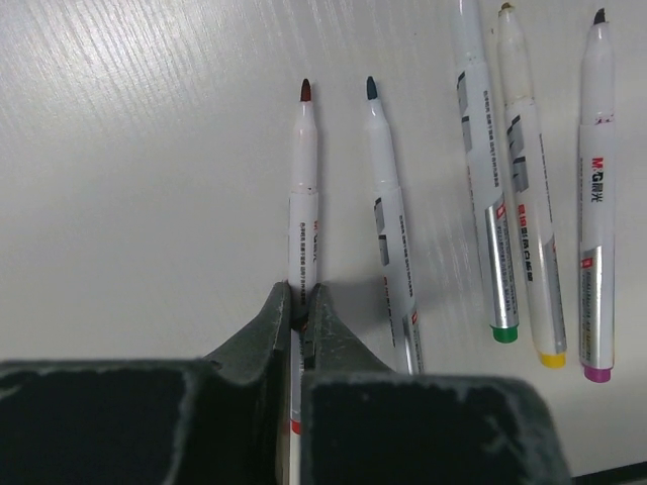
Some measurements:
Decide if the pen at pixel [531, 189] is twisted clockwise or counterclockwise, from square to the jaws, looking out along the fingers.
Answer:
counterclockwise
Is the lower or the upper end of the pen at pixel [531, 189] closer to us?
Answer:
upper
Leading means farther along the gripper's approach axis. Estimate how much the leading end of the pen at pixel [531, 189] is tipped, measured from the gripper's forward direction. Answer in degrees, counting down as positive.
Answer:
-57
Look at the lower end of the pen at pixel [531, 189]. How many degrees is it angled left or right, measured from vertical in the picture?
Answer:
right by 7 degrees
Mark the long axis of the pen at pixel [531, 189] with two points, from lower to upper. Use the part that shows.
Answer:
[552, 367] and [508, 2]
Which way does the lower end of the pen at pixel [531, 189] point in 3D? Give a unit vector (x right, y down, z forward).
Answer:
[0.26, 0.93, 0.27]
